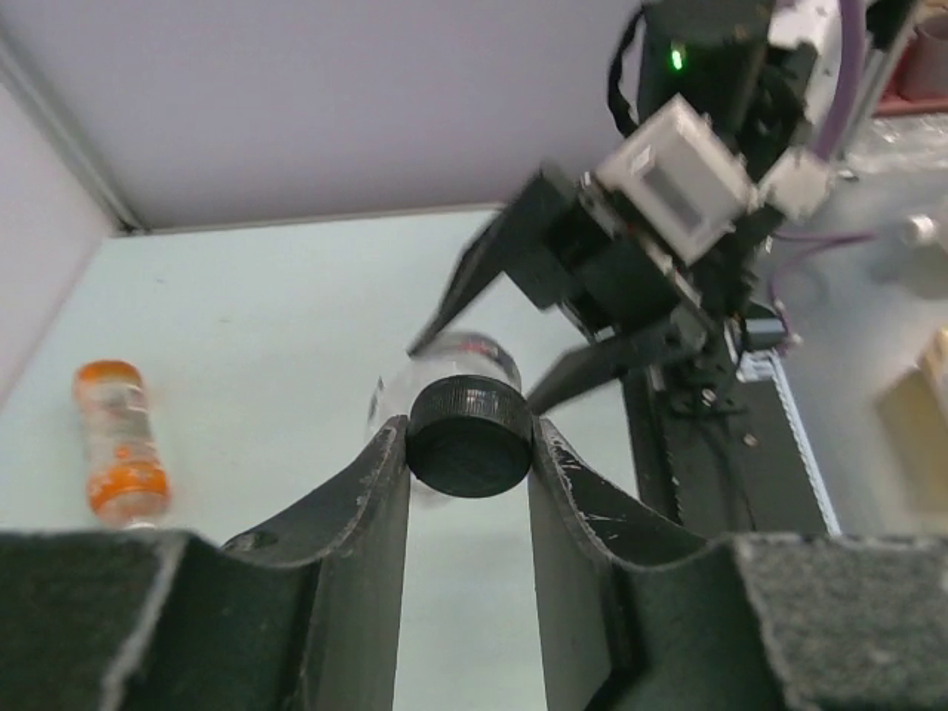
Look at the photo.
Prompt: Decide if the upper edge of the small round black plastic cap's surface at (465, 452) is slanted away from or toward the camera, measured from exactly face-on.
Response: toward the camera

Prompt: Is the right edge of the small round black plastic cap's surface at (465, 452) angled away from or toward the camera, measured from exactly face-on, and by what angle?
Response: toward the camera by 7 degrees

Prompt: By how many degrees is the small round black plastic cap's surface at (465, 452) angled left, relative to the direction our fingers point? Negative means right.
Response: 4

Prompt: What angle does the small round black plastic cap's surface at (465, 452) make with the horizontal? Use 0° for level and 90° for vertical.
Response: 73 degrees

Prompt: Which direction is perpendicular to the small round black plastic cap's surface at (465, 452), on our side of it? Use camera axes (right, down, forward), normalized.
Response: (-0.07, 0.59, -0.80)

